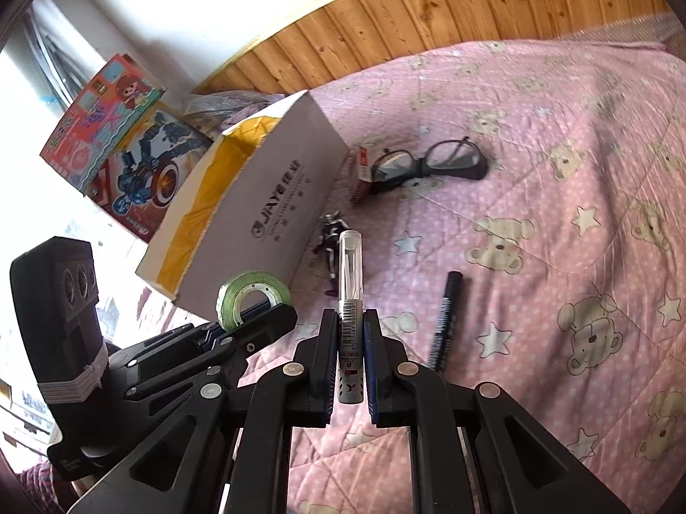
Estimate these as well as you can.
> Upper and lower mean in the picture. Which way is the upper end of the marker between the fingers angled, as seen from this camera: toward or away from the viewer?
away
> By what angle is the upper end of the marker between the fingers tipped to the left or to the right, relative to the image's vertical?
right by 1°
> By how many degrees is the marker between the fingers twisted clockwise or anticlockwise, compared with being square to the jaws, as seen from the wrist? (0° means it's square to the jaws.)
clockwise by 1°
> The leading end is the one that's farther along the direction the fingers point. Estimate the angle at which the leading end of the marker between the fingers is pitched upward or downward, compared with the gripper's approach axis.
up by 49°
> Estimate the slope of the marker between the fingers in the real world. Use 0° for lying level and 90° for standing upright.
7°
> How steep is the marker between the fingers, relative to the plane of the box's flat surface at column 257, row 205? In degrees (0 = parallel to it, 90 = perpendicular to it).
16°
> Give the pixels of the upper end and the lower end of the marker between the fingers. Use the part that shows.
column 352, row 230 and column 350, row 403
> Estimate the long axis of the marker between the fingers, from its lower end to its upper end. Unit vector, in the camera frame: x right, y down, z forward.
x=0.02, y=-0.91, z=0.41
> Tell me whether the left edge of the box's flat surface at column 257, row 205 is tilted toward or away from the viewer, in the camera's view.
toward
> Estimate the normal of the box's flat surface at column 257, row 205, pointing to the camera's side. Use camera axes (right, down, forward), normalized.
x=0.81, y=0.06, z=-0.58
